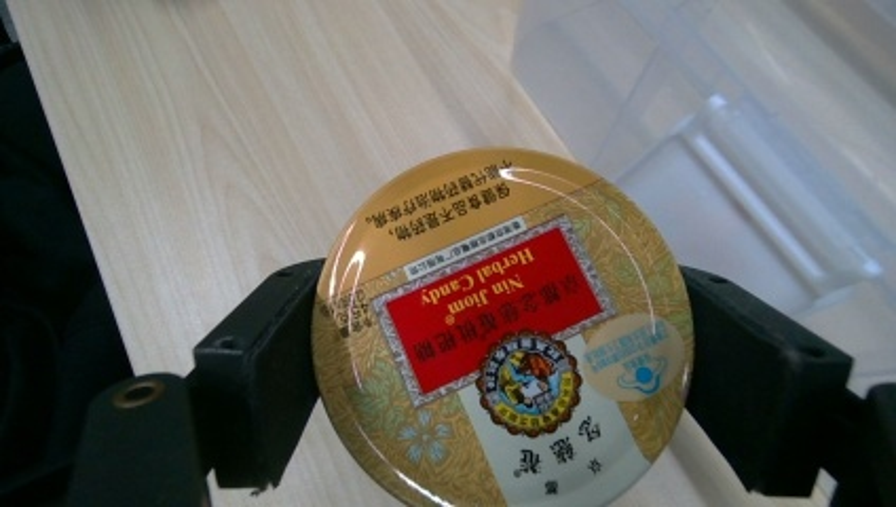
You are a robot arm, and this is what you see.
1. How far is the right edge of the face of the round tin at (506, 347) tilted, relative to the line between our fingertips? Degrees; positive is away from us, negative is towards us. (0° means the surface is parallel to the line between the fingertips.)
0
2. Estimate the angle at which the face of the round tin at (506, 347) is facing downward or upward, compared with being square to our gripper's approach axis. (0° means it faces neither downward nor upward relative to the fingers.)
Upward by 30 degrees.
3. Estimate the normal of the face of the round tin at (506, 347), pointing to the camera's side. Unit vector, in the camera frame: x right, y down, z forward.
x=0.01, y=-0.20, z=-0.98
